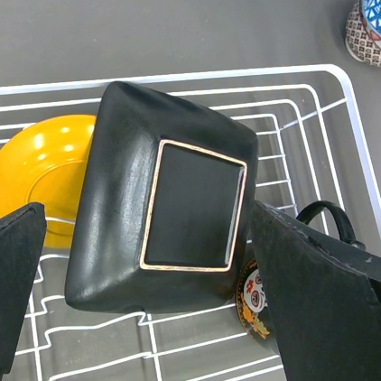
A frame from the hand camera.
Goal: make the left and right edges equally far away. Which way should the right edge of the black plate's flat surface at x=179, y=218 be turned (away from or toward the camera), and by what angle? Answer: Turn it 38 degrees toward the camera
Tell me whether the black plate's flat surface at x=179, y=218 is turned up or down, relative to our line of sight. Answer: Down
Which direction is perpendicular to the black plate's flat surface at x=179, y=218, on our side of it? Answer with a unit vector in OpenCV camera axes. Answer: (0.64, 0.09, -0.76)
